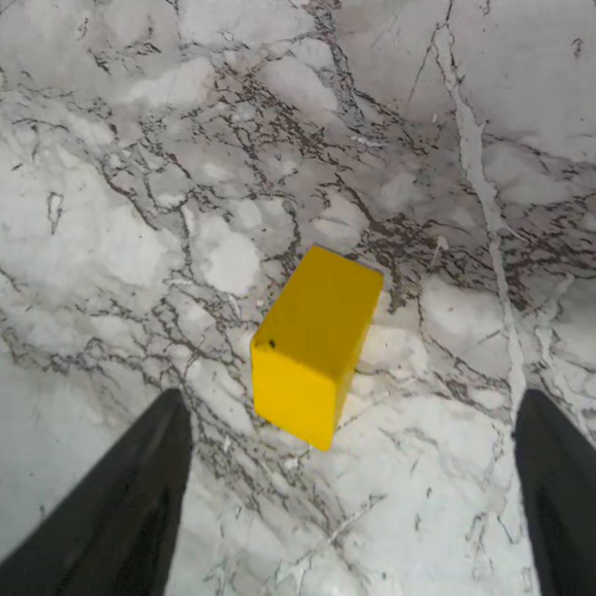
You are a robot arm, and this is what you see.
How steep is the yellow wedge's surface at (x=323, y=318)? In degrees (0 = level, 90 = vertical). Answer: 44 deg
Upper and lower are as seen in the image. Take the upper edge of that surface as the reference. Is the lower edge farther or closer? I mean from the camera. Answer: closer
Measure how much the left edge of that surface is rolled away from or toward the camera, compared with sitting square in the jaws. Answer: 3 deg toward
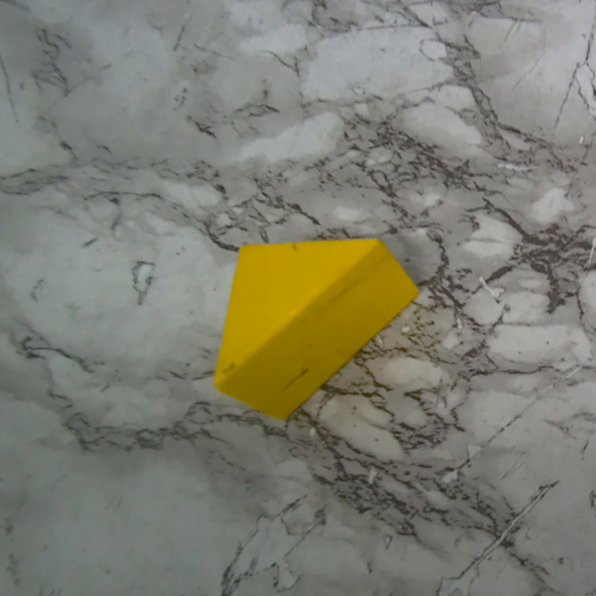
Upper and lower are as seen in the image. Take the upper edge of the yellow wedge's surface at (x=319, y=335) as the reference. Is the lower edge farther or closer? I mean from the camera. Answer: farther
